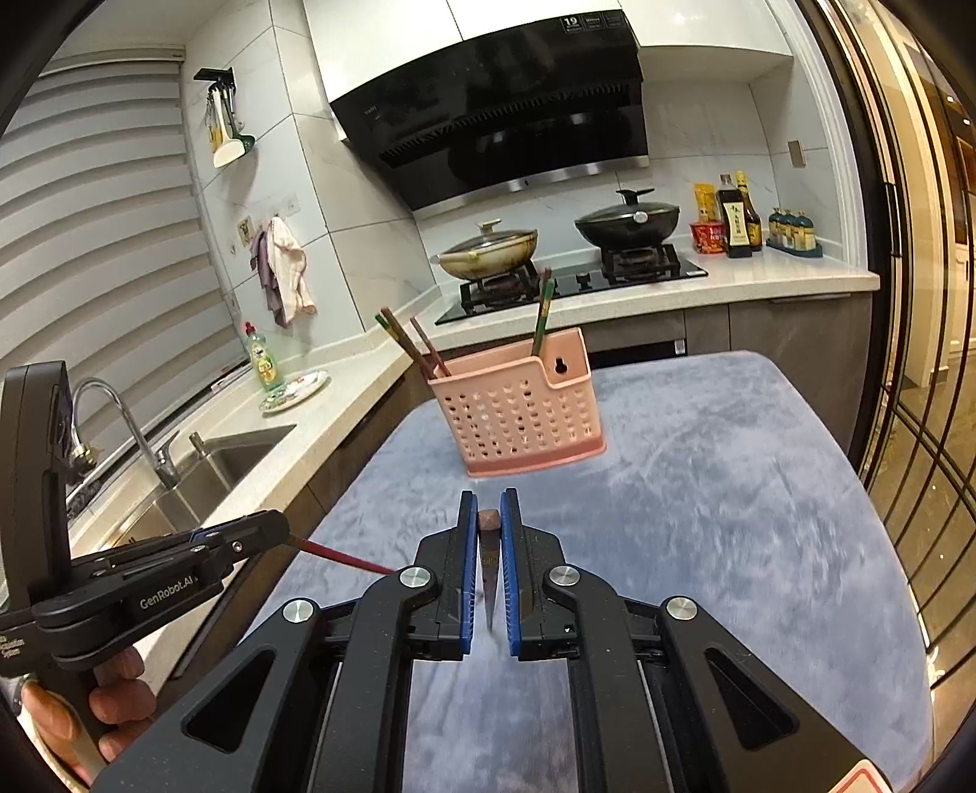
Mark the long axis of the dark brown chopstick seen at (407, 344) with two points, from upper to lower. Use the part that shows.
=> (381, 308) and (434, 380)
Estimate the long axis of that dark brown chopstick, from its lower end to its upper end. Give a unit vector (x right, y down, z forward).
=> [-0.50, -0.74, -0.45]
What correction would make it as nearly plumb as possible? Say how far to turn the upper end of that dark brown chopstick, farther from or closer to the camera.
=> turn it 1° farther from the camera
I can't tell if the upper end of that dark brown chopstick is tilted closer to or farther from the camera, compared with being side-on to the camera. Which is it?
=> closer
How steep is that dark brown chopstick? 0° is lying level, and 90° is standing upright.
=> 77°
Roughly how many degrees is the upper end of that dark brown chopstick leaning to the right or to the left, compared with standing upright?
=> 13° left
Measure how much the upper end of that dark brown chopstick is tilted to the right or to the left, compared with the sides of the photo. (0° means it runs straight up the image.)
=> 36° left
